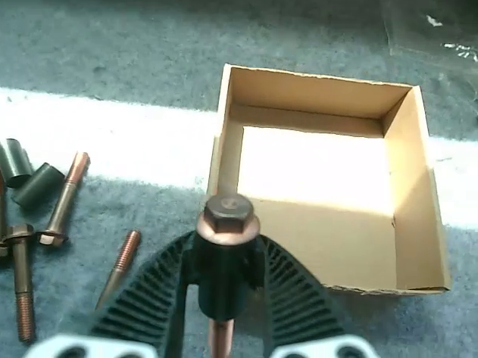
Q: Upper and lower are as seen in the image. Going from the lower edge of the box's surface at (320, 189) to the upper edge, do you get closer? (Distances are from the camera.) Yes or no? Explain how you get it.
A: Normal (right, down, forward): [0.06, -0.37, -0.93]
Result: No.
